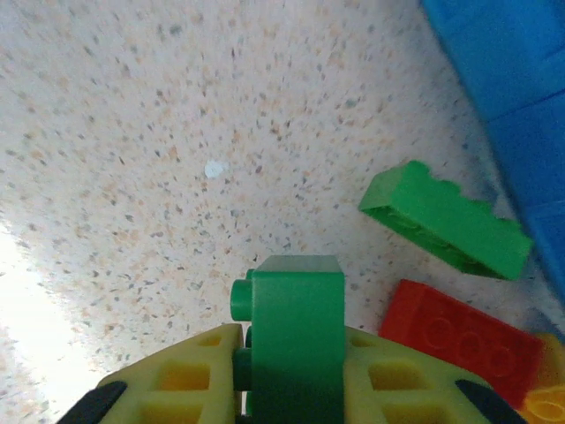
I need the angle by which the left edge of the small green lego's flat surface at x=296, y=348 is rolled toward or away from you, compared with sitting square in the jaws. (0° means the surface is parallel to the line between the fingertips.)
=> toward by 2°
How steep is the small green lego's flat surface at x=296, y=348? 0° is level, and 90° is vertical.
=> 9°
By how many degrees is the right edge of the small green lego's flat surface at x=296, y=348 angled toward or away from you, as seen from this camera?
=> away by 3°
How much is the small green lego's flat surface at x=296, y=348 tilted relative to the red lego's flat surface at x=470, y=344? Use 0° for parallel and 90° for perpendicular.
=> 10°
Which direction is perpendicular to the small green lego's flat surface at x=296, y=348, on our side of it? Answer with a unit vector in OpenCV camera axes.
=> [0.01, 0.02, -1.00]
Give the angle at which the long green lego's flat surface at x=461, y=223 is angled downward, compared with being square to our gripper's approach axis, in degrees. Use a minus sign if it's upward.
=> -28
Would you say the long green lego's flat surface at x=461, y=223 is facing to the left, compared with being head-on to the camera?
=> no
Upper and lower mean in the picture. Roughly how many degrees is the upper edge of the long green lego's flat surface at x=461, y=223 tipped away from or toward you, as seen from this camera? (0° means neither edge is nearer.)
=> away by 1°
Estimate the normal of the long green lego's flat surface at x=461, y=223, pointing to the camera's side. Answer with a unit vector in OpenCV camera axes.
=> [0.12, -0.04, -0.99]
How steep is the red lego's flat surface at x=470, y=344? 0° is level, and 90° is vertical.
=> 1°
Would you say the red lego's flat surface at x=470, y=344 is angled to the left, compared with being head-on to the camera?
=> no
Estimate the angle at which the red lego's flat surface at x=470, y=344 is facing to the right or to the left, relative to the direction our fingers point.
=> right by 12°
